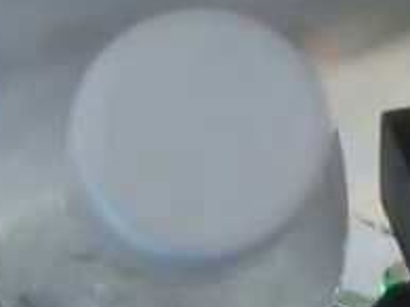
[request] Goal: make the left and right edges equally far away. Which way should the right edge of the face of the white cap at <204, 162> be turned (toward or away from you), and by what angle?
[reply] Turn it 4° toward me
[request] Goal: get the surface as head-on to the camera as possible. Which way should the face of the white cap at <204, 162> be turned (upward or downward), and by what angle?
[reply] Turn it 10° down
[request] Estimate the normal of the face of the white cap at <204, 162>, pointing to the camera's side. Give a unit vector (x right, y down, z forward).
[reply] [0.06, -0.18, -0.98]
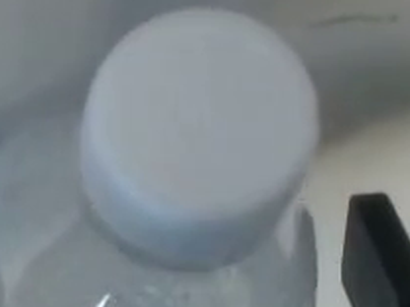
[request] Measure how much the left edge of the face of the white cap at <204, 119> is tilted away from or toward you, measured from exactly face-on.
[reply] 6° toward
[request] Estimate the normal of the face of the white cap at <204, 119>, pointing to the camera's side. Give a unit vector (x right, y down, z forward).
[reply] [0.10, -0.35, -0.93]
